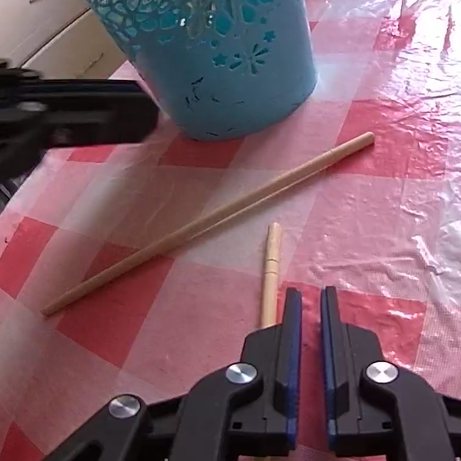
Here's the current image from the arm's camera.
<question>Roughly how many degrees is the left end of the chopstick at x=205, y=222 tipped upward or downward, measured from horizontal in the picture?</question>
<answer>down by 28°</answer>
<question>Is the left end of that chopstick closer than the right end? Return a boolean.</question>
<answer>false</answer>
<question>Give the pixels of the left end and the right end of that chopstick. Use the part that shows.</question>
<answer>x=42, y=313 and x=374, y=137</answer>
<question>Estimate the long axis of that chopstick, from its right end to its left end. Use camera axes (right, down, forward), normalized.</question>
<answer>(-0.88, 0.46, 0.12)</answer>
